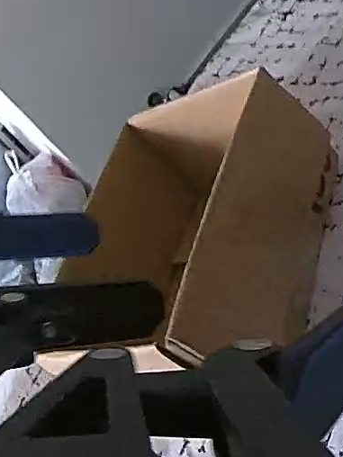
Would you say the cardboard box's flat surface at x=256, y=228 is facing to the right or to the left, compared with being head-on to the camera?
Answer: Right
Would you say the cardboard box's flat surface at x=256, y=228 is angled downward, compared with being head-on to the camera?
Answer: No
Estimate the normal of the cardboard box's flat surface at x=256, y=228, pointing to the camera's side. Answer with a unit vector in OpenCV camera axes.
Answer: [0.62, -0.18, -0.76]
